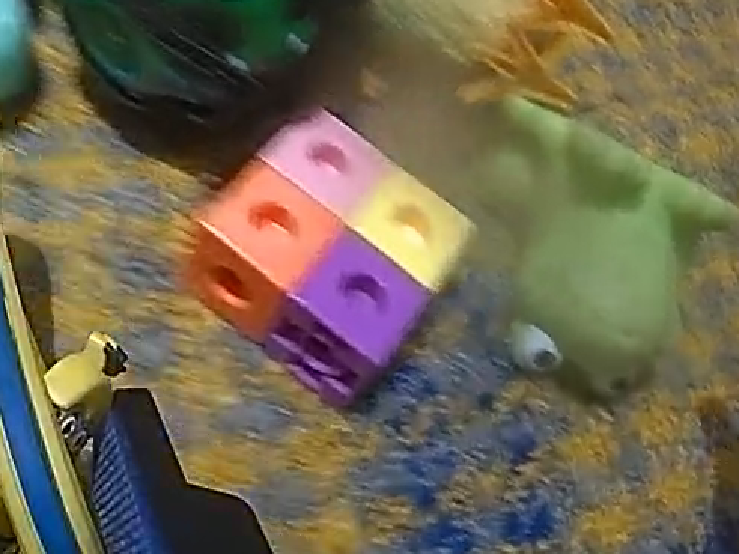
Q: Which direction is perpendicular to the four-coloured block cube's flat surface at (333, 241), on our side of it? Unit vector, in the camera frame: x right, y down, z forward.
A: [0.38, -0.47, -0.79]
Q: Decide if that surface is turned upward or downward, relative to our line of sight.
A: Up
